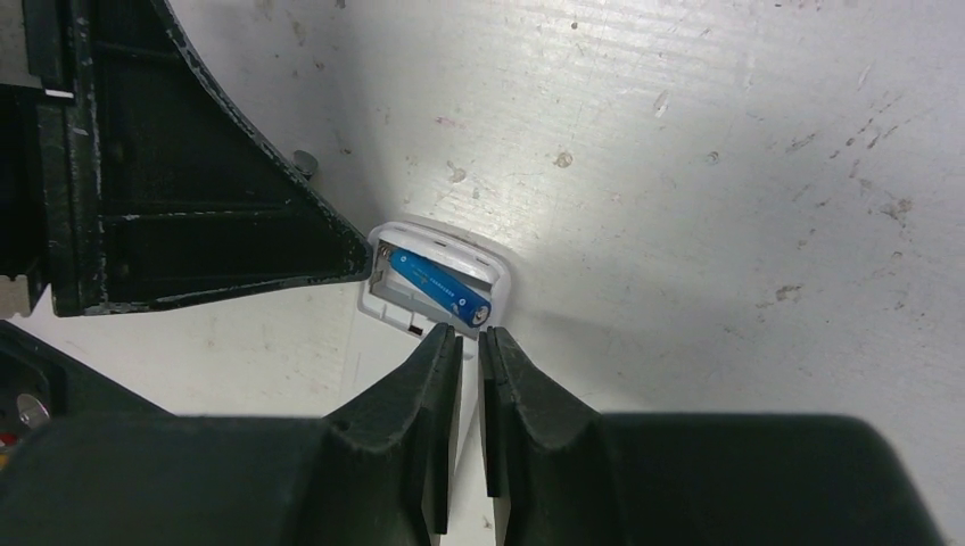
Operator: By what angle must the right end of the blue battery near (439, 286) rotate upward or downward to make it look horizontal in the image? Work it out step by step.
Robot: Ends: right (486, 319); left (392, 251)
Result: turn it up by 36 degrees
